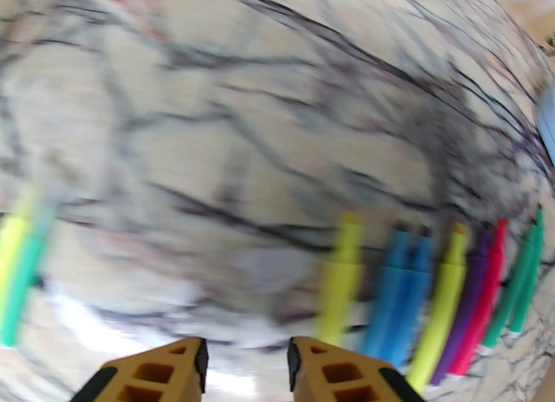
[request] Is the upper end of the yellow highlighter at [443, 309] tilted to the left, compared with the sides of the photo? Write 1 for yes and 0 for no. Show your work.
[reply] Ends: upper [461, 223]; lower [412, 391]
Result: 0
